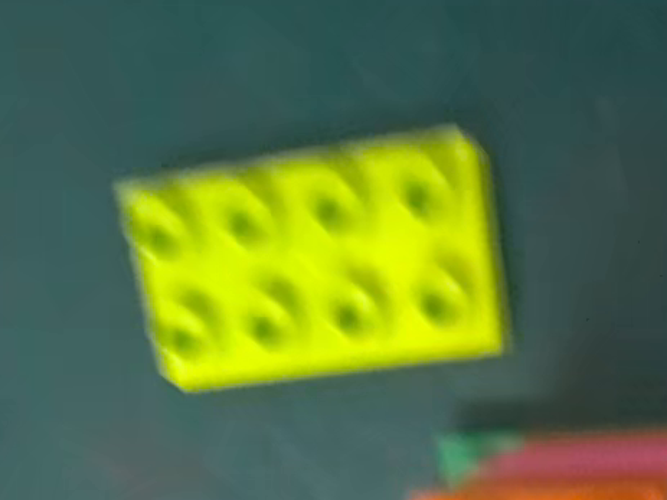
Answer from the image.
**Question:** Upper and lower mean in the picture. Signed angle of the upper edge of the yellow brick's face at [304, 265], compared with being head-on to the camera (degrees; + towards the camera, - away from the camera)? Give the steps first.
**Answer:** Normal (right, down, forward): x=-0.37, y=-0.10, z=-0.92
Result: -5

